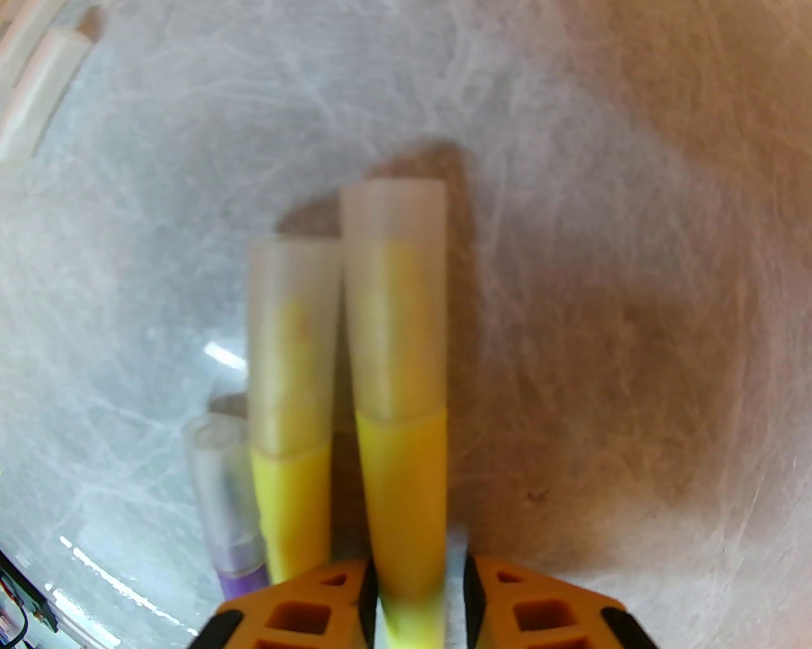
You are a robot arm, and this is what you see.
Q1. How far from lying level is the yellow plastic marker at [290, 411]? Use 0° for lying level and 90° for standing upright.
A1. 7 degrees

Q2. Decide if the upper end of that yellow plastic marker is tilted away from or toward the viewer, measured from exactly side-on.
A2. Toward

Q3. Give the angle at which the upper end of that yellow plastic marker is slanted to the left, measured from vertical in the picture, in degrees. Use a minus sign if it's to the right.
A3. 1

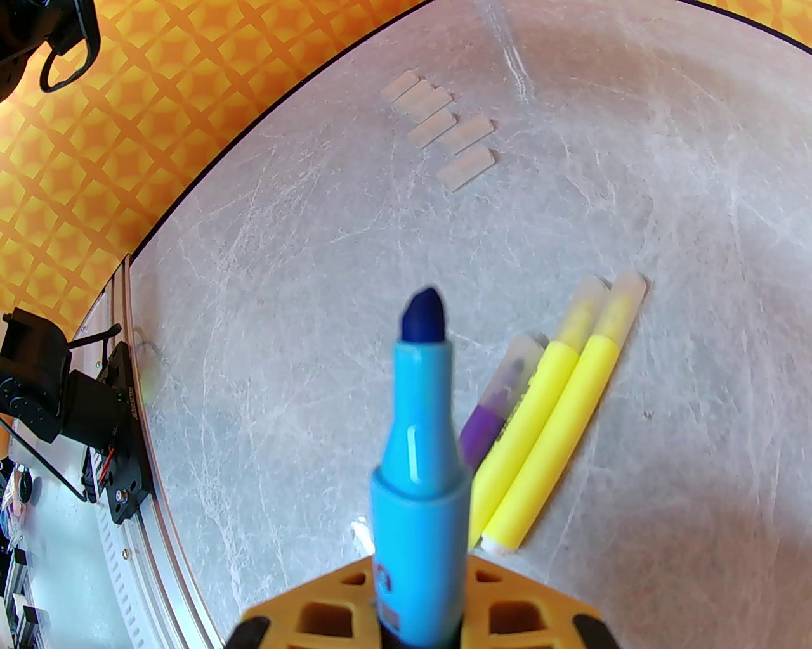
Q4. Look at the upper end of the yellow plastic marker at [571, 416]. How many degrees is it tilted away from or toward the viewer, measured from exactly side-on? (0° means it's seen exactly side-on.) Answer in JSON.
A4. {"direction": "away", "degrees": 15}

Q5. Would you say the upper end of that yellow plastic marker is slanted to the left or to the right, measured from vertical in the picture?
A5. Right

